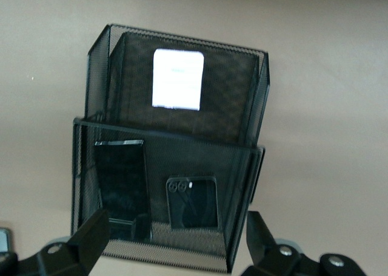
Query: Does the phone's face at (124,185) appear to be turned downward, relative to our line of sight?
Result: yes
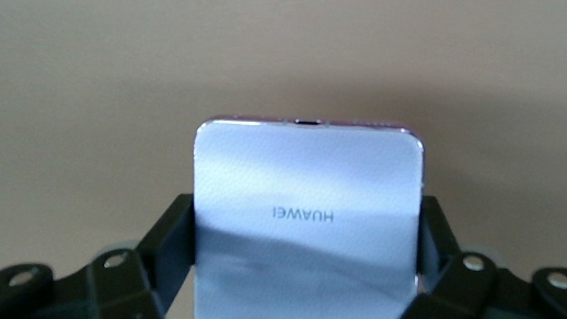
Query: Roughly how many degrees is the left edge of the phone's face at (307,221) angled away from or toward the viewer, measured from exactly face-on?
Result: 6 degrees away
